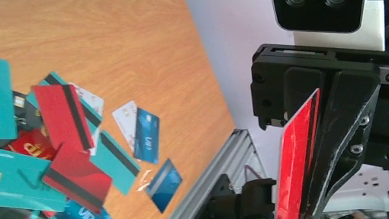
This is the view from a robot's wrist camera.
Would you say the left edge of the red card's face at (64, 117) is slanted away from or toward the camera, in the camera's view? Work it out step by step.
Normal (right, down, forward): x=0.82, y=-0.25, z=-0.52
Result: Toward

